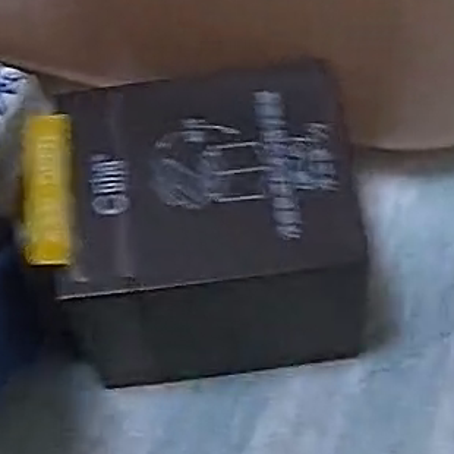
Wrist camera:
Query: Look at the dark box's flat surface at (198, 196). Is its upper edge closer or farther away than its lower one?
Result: farther away
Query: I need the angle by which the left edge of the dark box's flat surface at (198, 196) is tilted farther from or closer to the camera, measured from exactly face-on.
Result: farther by 3°
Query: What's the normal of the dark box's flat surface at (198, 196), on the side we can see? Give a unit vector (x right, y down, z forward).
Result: (-0.03, -0.45, -0.89)
